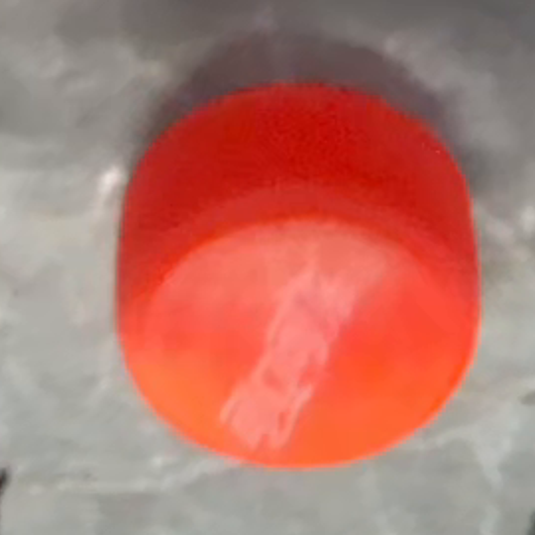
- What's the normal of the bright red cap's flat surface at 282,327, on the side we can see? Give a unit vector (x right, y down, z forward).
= [0.00, 0.64, -0.77]
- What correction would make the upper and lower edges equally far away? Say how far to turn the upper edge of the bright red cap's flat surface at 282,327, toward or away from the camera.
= Turn it away from the camera by 42°.
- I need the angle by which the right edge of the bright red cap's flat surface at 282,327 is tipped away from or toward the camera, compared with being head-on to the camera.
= Away by 1°.
